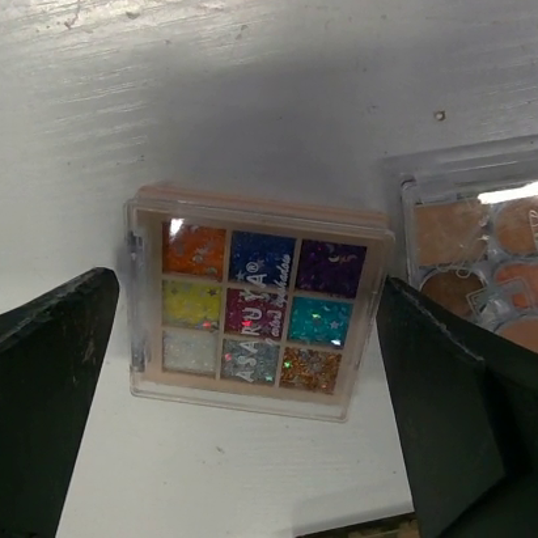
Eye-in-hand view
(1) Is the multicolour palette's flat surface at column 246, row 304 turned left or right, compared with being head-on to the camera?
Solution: Left.
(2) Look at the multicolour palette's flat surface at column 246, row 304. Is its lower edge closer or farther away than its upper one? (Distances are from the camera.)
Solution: Farther away.
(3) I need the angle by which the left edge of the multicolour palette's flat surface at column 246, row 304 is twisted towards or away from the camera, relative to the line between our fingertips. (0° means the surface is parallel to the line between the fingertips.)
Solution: Away from the camera by 7 deg.
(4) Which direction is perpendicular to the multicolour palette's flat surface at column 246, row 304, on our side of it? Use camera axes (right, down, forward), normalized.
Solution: (-0.13, 0.56, -0.82)
